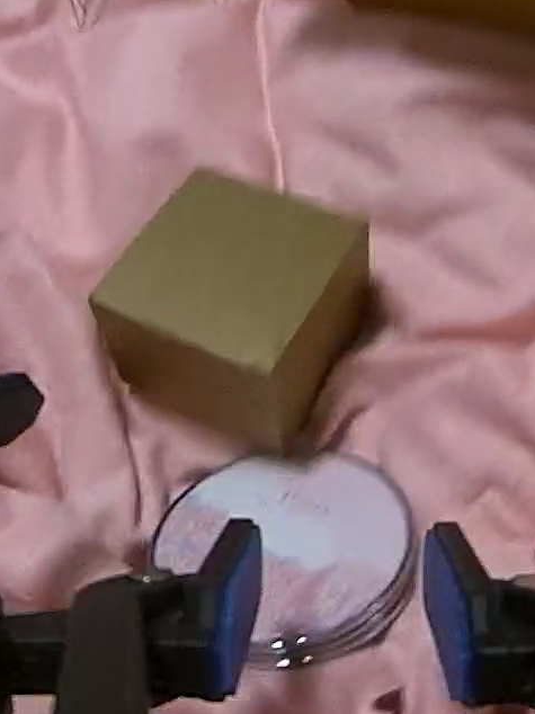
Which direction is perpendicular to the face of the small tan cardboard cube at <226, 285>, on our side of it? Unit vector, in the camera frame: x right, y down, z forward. (-0.14, -0.55, -0.82)
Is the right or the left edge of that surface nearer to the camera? The right edge
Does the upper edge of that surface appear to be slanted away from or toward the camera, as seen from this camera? Away from the camera
